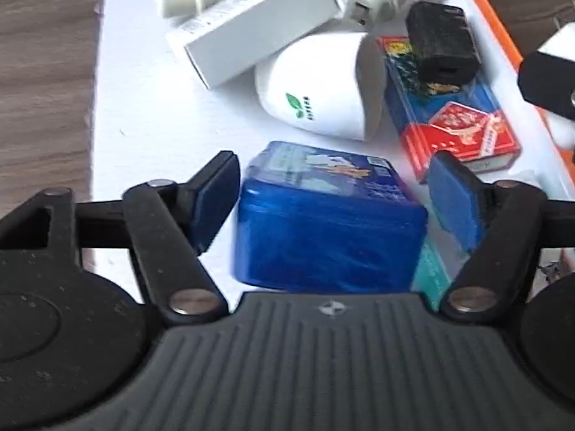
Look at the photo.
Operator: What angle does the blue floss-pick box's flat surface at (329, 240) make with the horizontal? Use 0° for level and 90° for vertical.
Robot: 28°
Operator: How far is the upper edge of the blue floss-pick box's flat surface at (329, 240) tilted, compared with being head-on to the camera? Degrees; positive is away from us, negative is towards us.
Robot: -7
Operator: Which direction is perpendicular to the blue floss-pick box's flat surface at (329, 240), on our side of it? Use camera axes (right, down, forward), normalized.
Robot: x=-0.10, y=0.06, z=-0.99
